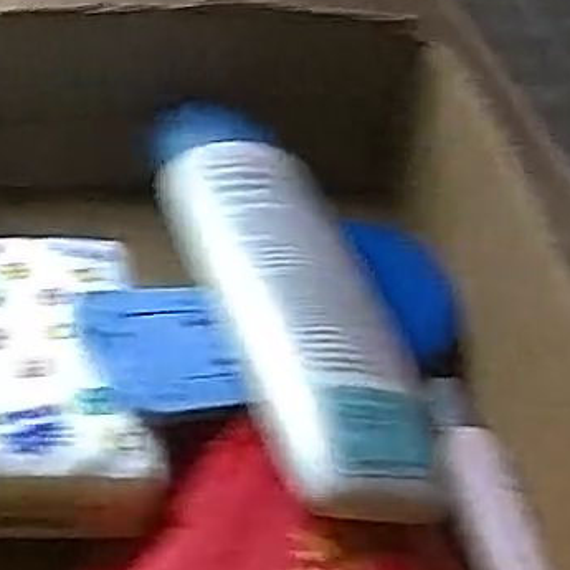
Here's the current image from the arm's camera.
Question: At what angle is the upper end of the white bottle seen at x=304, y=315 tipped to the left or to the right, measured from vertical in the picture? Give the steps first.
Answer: Ends: upper x=188, y=98; lower x=395, y=542
Result: 25 degrees left

